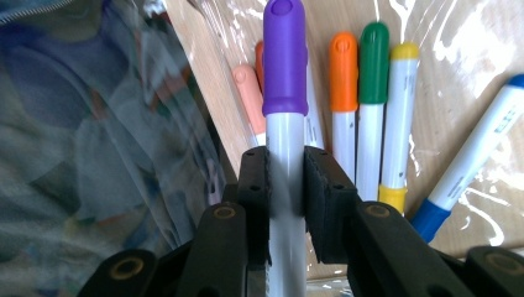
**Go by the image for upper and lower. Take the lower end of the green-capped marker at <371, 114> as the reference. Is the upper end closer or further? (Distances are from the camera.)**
closer

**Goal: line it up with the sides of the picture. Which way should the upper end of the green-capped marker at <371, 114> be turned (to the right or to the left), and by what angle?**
turn it 3° left

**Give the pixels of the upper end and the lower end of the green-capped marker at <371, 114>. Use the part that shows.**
<376, 22> and <365, 200>

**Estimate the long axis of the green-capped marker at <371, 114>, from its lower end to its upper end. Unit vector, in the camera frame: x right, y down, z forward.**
[-0.05, -0.96, -0.28]

